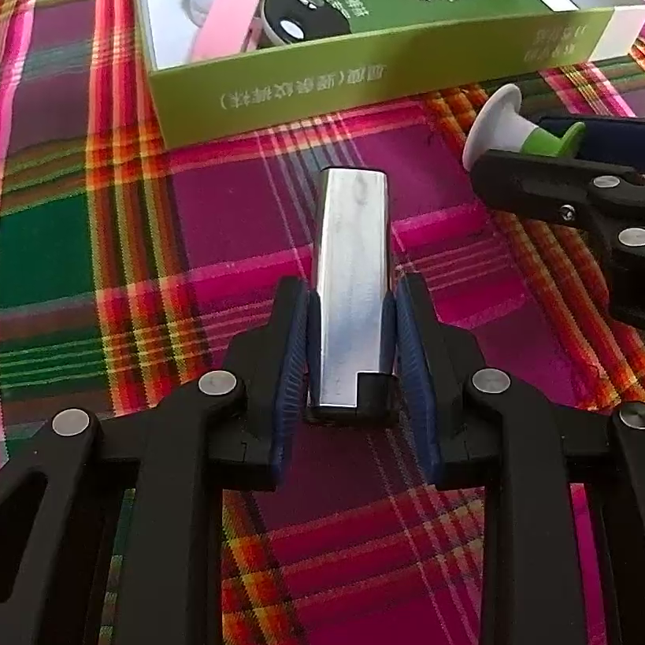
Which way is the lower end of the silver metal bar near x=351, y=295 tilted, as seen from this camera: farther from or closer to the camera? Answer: Closer to the camera.
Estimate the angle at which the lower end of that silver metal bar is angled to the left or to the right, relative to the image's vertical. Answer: 1 degree to the left.
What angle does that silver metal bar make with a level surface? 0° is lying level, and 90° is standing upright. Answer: 1 degree.
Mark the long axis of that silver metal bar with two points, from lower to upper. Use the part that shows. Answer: x=349, y=422 and x=353, y=168
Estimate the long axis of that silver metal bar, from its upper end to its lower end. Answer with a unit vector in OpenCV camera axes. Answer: [-0.04, 0.93, -0.36]
